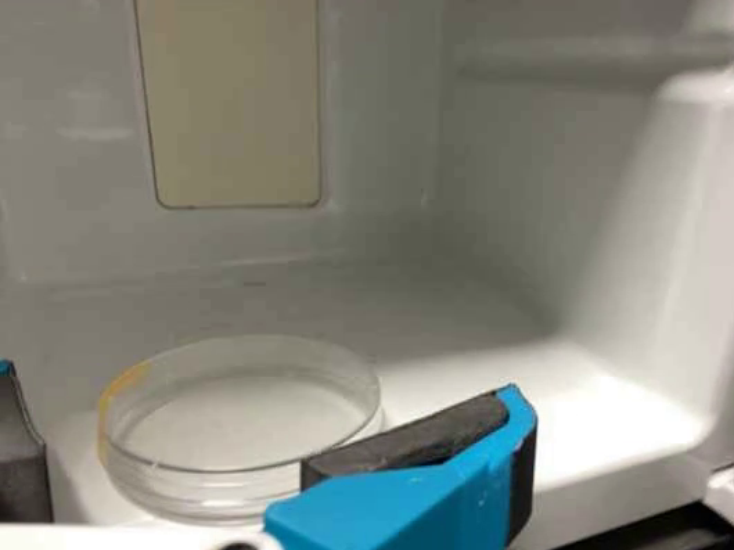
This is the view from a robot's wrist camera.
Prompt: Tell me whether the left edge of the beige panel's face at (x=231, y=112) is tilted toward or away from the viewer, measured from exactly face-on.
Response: toward

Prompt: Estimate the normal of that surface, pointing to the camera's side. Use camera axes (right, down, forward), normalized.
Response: [0.32, 0.32, -0.89]

